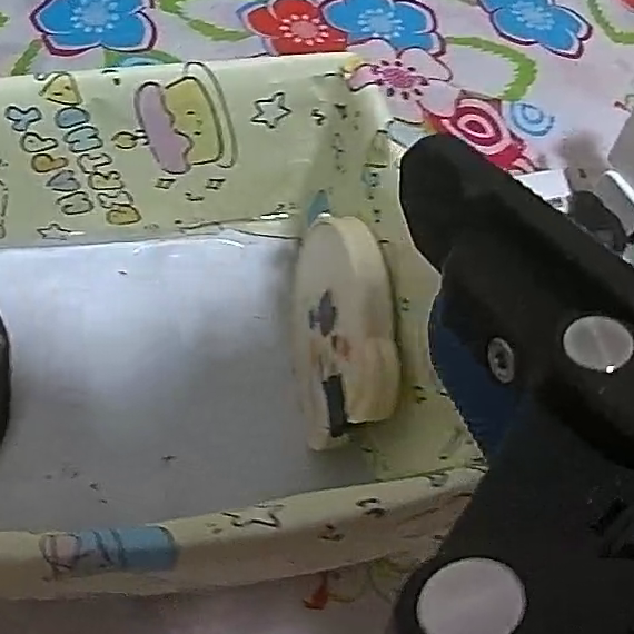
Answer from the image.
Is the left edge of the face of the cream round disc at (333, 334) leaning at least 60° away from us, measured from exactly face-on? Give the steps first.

Normal (right, down, forward): (-0.94, 0.04, -0.34)
Result: Yes

